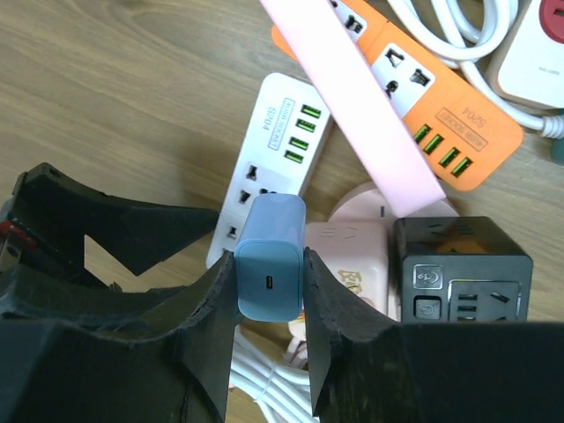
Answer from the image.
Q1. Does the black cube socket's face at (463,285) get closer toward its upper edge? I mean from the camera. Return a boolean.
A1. True

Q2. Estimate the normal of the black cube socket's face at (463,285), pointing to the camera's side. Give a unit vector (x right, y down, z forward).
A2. [-0.25, 0.27, -0.93]

